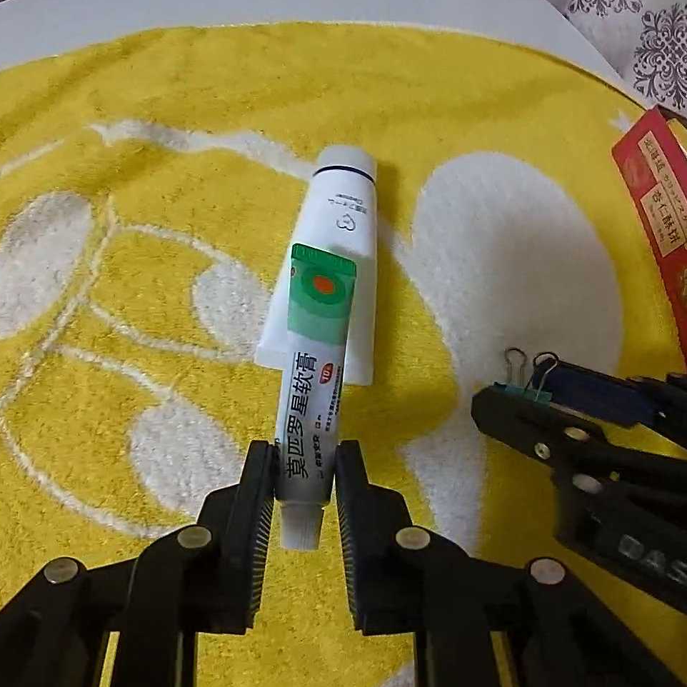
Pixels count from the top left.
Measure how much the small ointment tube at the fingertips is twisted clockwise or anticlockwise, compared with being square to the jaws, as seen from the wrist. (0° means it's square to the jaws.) clockwise by 5 degrees
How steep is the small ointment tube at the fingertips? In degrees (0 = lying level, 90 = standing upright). 1 degree
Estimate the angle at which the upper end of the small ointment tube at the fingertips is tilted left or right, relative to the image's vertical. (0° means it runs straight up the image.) right by 4 degrees
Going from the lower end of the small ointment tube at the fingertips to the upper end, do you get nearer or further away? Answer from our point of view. further away
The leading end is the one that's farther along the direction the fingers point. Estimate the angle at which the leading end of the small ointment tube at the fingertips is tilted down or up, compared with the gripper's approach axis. up by 55 degrees
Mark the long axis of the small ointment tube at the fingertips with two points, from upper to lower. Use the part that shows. x=323, y=245 and x=300, y=550
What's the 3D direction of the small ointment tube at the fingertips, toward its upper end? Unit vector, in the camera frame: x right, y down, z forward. [0.05, -0.94, 0.33]
